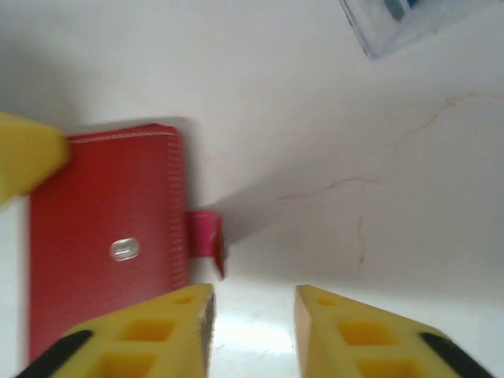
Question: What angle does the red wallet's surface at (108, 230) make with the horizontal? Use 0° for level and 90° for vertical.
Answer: 1 degree

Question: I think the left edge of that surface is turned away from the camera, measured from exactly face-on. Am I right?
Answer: yes

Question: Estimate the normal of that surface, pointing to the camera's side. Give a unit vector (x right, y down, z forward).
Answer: (-0.12, -0.02, -0.99)

